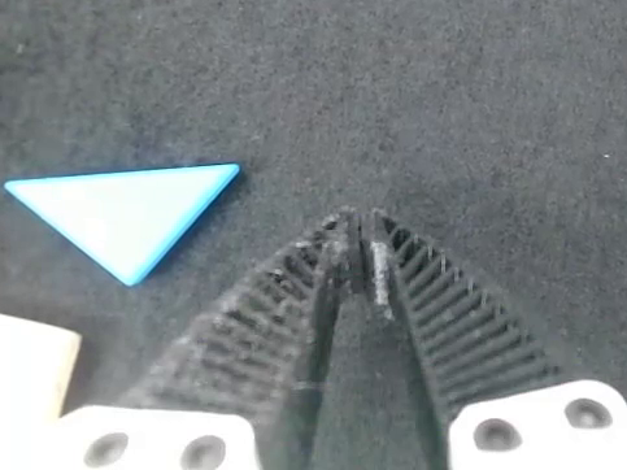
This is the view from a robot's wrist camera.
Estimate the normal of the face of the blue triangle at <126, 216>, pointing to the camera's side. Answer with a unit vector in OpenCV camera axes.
[0.00, 0.03, -1.00]

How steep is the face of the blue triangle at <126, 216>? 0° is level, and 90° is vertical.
1 degree

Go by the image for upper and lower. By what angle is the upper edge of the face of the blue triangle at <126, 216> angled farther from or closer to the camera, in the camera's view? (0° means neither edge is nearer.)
0 degrees

